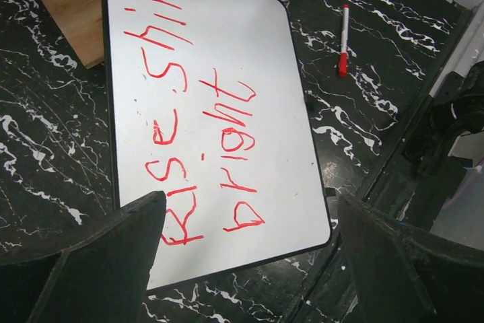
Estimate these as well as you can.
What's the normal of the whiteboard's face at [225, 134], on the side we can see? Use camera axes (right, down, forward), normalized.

[0.57, -0.25, -0.78]

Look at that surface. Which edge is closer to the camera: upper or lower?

Lower.

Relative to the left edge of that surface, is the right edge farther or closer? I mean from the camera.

Farther.

